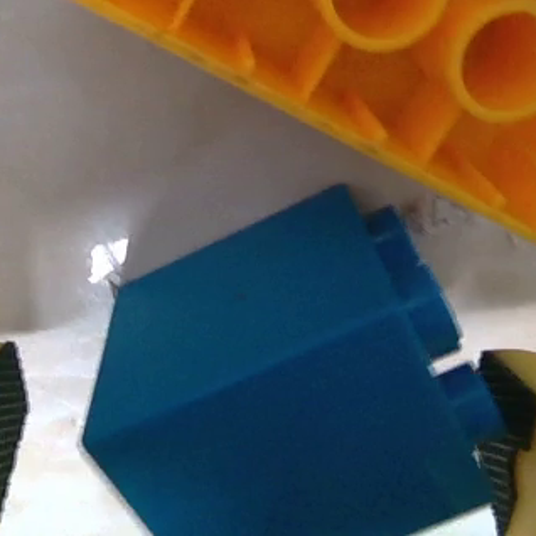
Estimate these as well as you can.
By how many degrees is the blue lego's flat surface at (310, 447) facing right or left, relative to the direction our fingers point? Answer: Right by 2°
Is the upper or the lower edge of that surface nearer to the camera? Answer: Upper
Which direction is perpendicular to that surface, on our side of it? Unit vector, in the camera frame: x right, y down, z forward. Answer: [0.07, 0.48, -0.87]
